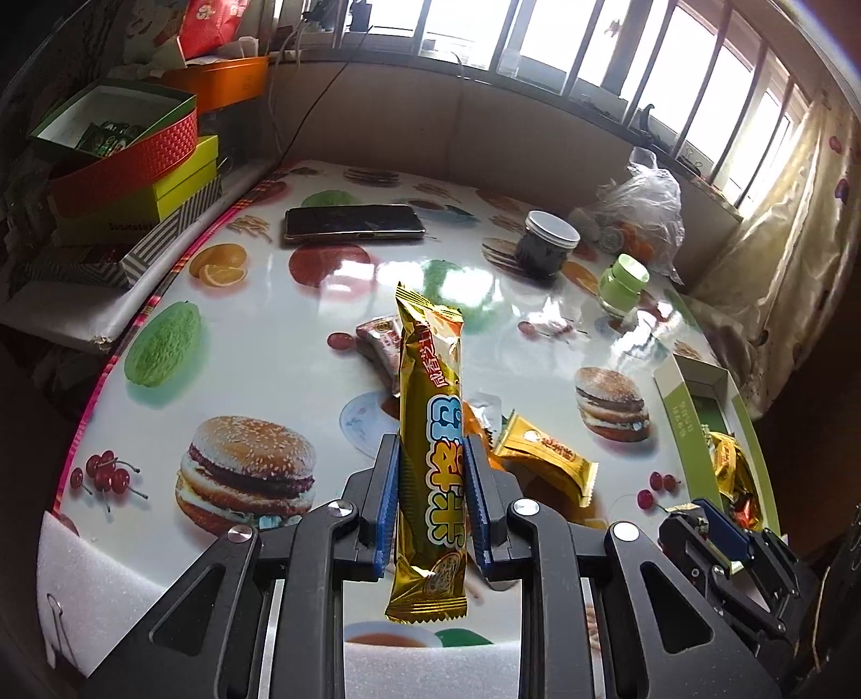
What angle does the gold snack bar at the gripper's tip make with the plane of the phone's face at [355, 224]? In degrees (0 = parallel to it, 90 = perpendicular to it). 9°.
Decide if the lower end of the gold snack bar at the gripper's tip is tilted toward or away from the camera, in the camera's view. Toward.
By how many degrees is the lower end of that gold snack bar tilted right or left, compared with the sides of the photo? 0°.
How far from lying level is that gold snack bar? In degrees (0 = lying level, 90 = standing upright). 10°.
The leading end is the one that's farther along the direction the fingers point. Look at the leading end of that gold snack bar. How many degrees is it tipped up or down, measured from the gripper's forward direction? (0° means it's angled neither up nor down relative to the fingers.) Up by 46°.
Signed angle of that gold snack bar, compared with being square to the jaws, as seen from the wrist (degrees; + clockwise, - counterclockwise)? 0
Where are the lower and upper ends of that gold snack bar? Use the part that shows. [430, 622] and [429, 284]
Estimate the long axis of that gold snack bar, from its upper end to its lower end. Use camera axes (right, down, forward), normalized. [0.00, 0.86, -0.51]
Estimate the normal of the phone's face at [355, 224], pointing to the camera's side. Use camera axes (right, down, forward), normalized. [0.21, -0.62, -0.75]
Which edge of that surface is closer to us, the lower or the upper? Lower.
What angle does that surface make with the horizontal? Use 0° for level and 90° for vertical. 1°.
